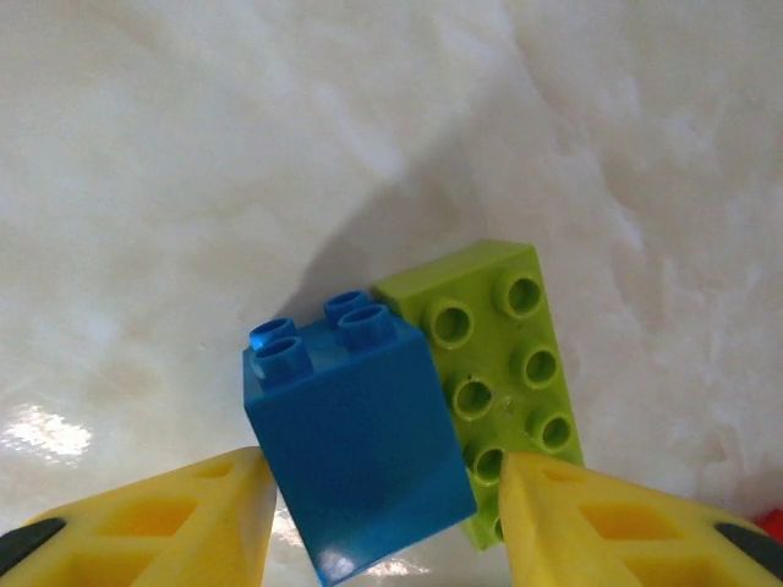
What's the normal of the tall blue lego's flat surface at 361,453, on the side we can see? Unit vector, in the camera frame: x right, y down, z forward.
(0.29, 0.16, -0.94)
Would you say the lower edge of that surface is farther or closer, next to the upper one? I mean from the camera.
Farther.
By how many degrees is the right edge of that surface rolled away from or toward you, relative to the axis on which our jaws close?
16 degrees away.
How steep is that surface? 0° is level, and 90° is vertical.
1 degree.
